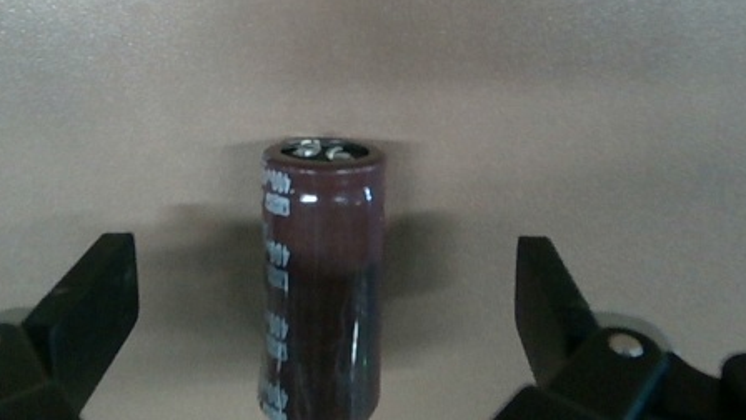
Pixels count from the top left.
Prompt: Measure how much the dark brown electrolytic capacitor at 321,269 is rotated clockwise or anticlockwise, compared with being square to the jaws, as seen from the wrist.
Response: Clockwise by 3 deg

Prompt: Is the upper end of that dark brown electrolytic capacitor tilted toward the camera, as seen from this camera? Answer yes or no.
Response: Yes

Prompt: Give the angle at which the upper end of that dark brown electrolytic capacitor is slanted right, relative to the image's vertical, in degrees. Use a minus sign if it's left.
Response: 1

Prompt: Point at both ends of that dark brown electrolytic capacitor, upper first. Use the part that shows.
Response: 324,137 and 317,419

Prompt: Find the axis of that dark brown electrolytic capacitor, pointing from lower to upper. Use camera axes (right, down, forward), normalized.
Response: (0.03, -0.95, -0.31)

